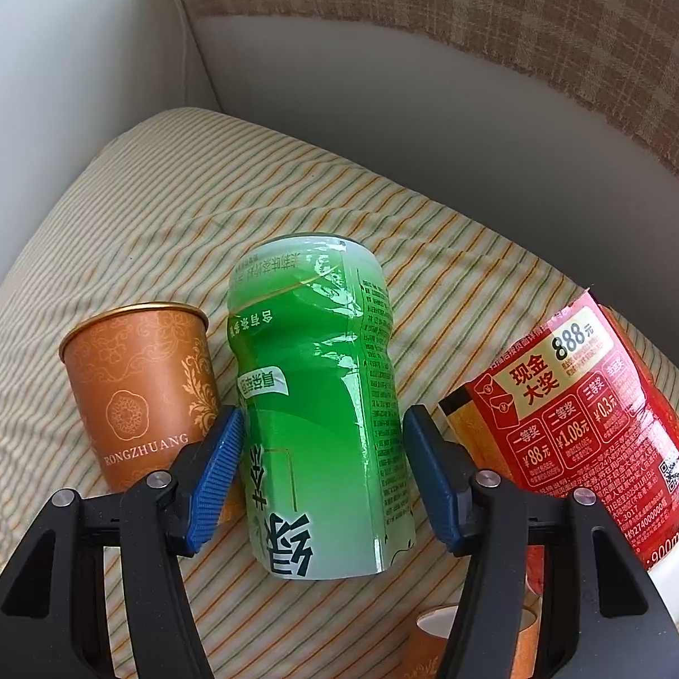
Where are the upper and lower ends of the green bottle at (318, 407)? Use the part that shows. (303, 234) and (336, 578)
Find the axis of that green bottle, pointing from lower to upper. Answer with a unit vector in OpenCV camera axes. x=-0.11, y=-0.96, z=0.27
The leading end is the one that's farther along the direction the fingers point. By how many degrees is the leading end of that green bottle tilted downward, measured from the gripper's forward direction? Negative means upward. -57
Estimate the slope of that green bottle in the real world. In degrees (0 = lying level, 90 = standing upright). 4 degrees
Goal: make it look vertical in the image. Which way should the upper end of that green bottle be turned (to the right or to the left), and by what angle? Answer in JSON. {"turn": "right", "degrees": 5}
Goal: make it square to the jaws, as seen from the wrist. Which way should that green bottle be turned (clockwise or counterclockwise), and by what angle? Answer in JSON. {"turn": "CW", "degrees": 7}
